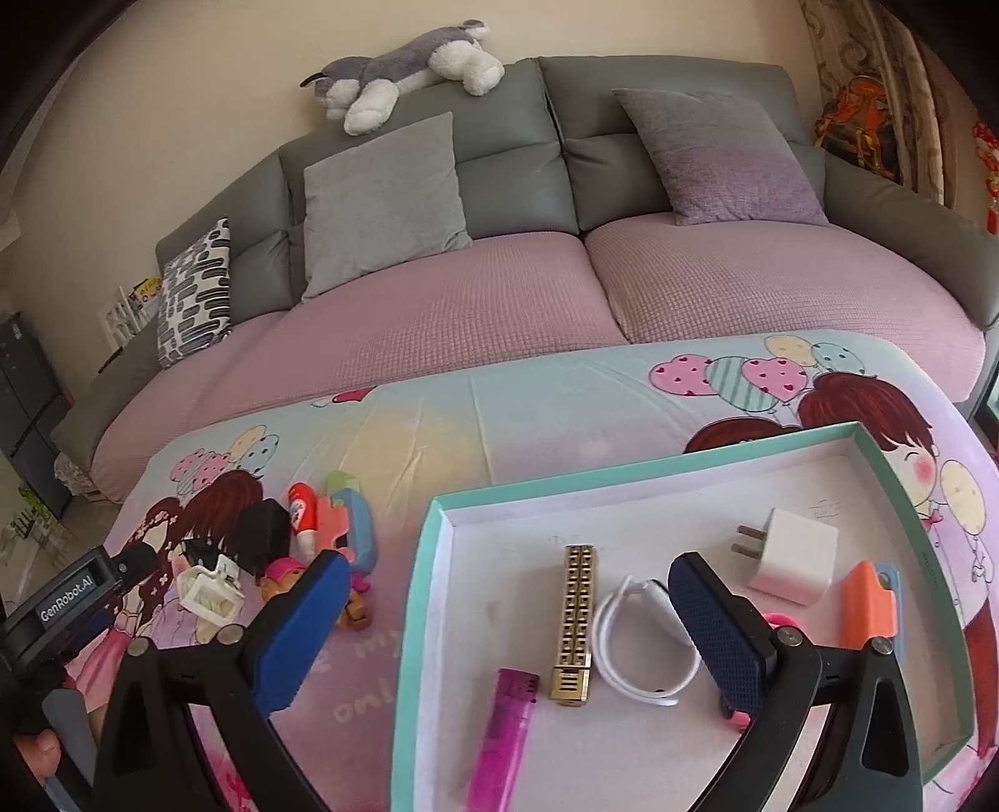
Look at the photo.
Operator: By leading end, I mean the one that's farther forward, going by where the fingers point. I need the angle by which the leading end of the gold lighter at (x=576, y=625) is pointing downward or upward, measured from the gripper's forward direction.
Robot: Upward by 32°
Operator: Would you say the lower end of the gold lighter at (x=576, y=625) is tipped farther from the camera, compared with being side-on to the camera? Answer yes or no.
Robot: No
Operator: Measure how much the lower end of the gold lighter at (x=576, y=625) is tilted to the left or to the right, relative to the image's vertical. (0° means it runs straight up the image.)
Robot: To the left by 5°
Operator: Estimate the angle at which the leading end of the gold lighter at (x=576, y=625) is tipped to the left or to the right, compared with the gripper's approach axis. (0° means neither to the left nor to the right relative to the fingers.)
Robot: To the right by 11°
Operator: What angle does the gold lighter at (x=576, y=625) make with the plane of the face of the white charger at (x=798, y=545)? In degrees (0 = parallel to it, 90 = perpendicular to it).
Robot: 1°
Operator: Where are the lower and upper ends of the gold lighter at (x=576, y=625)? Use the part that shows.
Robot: (x=568, y=705) and (x=582, y=544)
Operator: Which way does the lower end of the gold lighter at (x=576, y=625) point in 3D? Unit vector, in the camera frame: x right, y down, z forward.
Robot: (-0.17, 0.66, -0.74)
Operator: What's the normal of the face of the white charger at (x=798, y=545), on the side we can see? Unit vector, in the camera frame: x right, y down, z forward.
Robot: (-0.24, -0.74, -0.63)
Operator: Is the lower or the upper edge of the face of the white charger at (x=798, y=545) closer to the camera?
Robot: The lower edge
